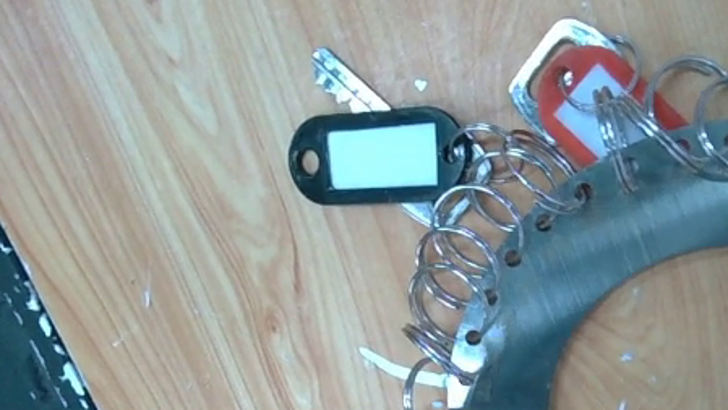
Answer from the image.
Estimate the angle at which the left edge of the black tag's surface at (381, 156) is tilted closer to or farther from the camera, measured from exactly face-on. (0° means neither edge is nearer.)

Farther by 23 degrees

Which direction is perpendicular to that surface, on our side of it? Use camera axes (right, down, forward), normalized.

(-0.42, 0.03, -0.91)

